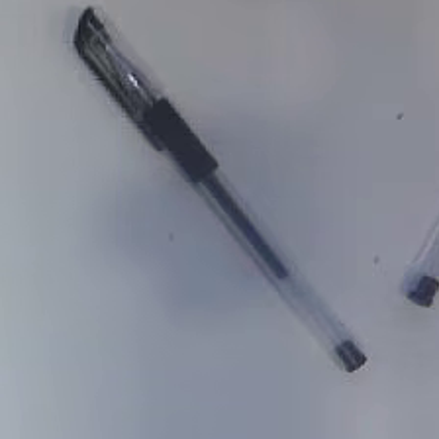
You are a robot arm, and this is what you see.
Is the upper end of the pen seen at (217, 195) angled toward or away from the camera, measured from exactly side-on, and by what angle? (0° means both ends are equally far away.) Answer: toward the camera by 3°
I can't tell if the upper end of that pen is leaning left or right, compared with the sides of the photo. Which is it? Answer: left
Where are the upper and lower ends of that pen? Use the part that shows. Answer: (76, 18) and (357, 369)
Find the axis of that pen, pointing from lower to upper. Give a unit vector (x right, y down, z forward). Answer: [-0.62, -0.78, -0.08]
